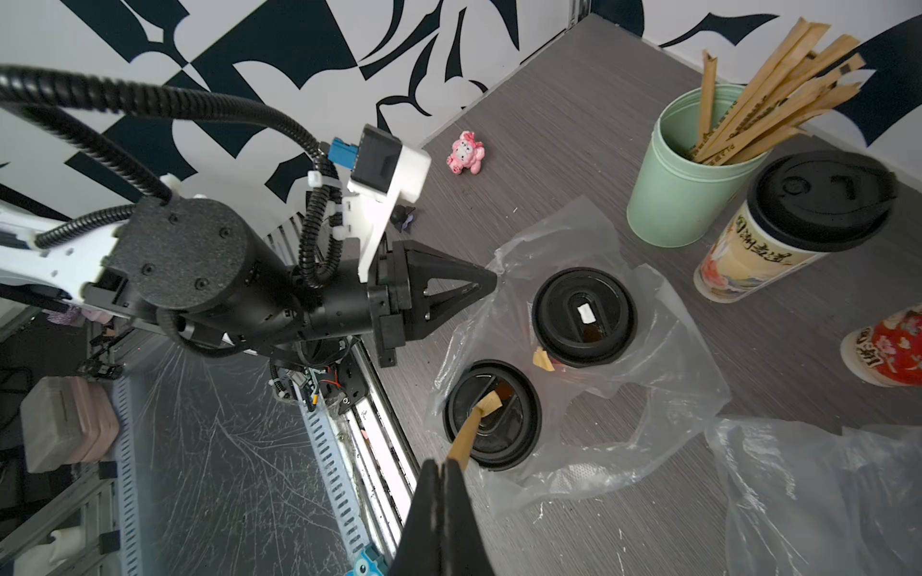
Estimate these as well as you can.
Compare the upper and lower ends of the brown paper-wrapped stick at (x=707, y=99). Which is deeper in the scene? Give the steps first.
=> Ends: upper (x=711, y=48); lower (x=703, y=145)
Axis, lower to upper (right, down, forward): [-0.35, -0.72, -0.60]
Result: The lower end.
